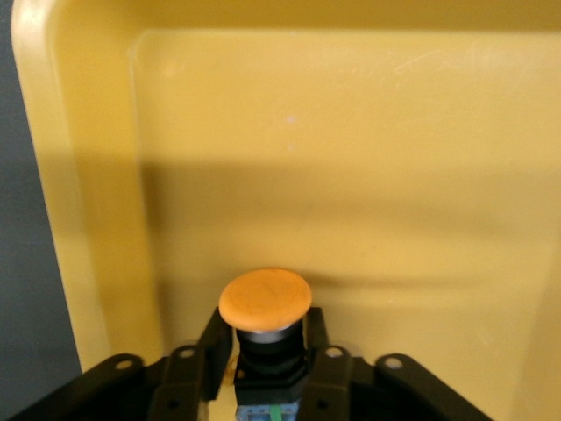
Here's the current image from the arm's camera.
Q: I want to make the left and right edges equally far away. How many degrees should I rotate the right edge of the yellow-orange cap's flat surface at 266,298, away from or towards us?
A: turn it 5 degrees away from us
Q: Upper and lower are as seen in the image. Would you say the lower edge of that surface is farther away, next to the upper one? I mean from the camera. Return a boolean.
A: false
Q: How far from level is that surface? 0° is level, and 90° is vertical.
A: 77 degrees
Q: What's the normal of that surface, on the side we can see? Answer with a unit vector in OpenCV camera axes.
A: (-0.04, -0.87, -0.50)
